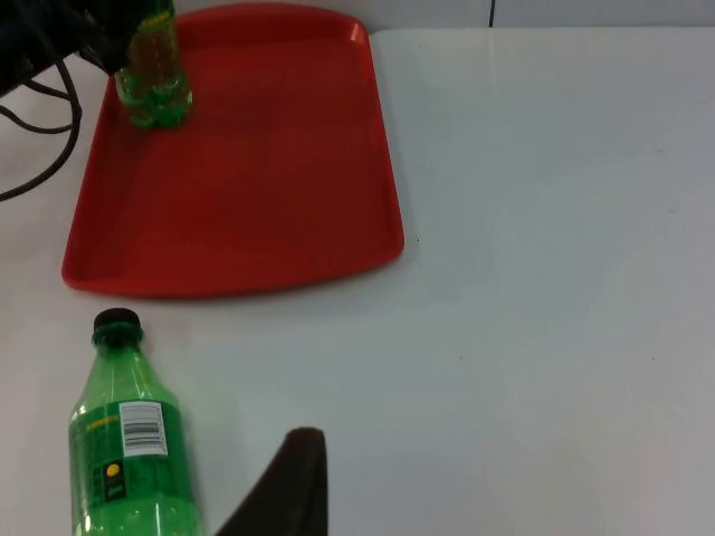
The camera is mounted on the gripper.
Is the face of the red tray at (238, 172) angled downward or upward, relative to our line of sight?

Up

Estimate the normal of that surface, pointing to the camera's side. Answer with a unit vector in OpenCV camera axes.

(-0.04, -0.66, -0.75)

